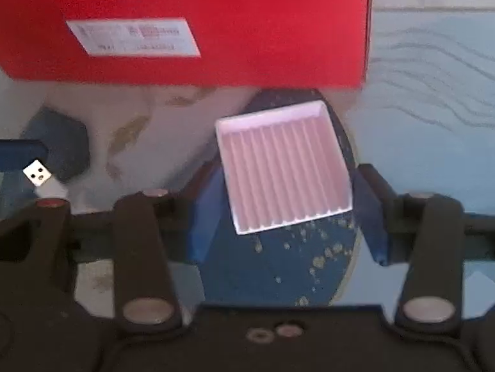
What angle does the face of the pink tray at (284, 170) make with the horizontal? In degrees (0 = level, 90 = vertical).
8 deg

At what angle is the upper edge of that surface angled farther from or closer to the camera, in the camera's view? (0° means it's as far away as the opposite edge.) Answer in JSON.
{"direction": "farther", "degrees": 17}

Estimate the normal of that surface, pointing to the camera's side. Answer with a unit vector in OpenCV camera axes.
[-0.10, -0.26, -0.96]

